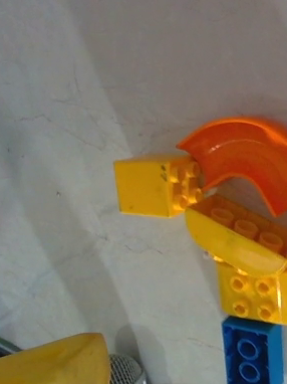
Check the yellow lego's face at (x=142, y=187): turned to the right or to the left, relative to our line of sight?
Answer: Left.
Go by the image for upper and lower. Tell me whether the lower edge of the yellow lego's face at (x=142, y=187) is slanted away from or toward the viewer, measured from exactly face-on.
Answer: Away.
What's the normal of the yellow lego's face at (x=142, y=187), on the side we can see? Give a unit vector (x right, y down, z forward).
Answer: x=-0.65, y=0.21, z=-0.73
